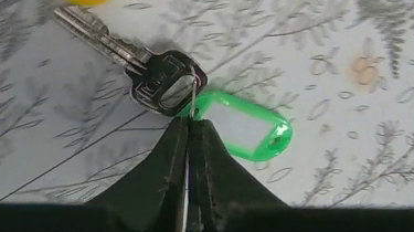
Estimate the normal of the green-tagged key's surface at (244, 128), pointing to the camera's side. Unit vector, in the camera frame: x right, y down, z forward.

(0.27, 0.50, -0.82)

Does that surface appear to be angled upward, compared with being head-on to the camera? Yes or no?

No

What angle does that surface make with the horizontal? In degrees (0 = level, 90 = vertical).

5°

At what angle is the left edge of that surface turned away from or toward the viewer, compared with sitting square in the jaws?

14° toward

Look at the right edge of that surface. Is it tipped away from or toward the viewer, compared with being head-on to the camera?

Away

